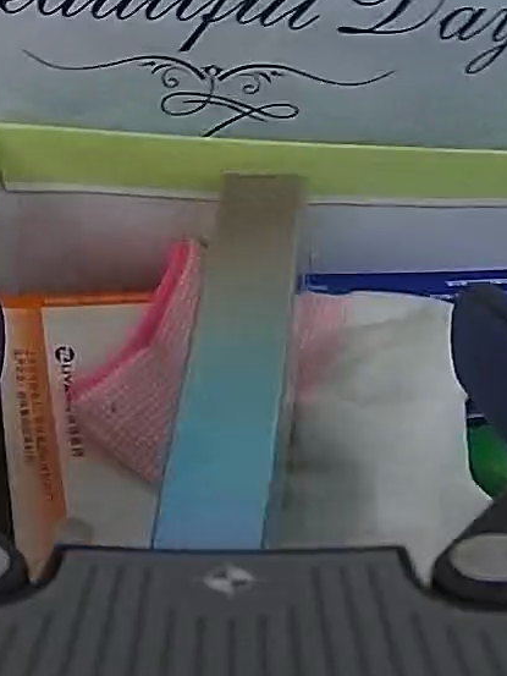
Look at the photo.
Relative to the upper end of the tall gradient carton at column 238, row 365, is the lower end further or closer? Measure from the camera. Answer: Closer.
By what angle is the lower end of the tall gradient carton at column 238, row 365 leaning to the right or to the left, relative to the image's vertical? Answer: Left by 8°.
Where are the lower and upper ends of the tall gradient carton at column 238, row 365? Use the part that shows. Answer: column 211, row 558 and column 264, row 171
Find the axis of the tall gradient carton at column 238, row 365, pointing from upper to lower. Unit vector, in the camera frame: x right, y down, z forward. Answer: (-0.10, 0.79, -0.61)
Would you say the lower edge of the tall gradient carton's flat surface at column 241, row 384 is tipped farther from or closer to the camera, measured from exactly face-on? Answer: Closer.
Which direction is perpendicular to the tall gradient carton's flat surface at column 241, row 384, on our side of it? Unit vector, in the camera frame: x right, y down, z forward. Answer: (0.09, -0.60, -0.80)
